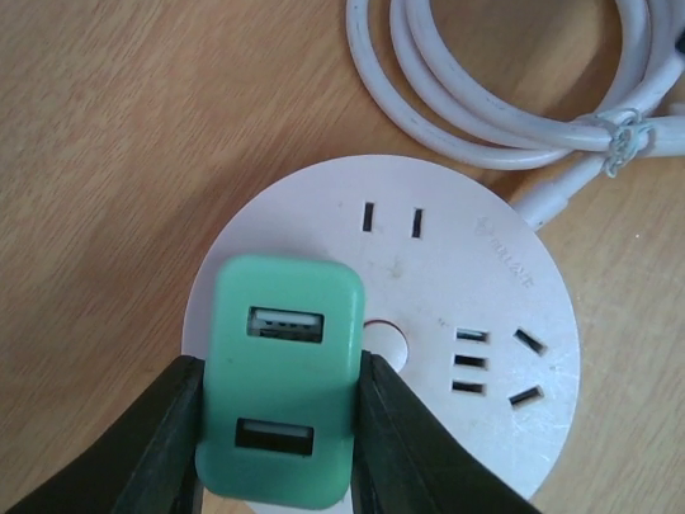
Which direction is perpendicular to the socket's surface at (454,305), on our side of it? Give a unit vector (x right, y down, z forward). [0.10, -0.03, -0.99]
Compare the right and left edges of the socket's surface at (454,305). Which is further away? The right edge.
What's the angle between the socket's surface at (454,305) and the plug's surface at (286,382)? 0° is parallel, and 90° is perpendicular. 2 degrees.
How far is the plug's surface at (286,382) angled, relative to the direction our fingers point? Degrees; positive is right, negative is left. -2
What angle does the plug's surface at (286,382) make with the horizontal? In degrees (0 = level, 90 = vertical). 2 degrees.
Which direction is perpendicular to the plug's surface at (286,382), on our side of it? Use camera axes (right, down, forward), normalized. [0.10, -0.06, -0.99]
